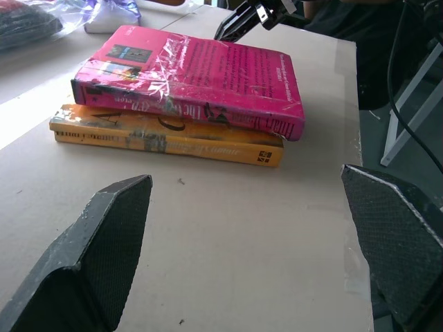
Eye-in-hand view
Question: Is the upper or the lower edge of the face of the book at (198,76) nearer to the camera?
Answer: the lower edge

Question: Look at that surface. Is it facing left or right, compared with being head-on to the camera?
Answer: right

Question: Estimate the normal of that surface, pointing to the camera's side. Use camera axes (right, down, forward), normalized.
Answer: [0.15, -0.69, -0.71]

